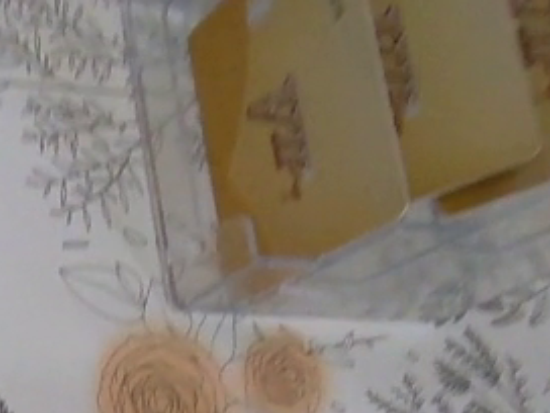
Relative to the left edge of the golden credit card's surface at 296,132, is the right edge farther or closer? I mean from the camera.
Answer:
closer
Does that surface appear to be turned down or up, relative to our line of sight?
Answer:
up
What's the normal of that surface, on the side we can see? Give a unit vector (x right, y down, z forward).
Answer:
x=-0.66, y=-0.19, z=-0.73
